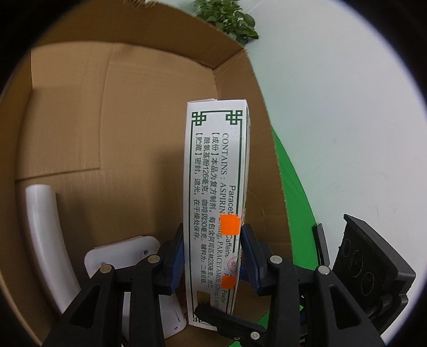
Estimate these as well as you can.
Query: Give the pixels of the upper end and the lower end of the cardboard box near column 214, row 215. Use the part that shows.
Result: column 215, row 98 and column 213, row 330
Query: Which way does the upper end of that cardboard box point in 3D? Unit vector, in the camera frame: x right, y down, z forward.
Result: [0.01, -1.00, 0.00]
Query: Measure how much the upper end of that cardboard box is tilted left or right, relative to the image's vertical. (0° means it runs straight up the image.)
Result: 0°
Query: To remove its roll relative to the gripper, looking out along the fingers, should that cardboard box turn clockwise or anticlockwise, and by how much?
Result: 0°
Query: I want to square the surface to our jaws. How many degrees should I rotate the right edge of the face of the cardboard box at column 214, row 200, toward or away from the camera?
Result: turn it 12° away from the camera
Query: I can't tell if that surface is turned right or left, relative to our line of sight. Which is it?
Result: left
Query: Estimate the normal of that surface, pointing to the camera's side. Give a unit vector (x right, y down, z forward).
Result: [-0.20, 0.00, -0.98]
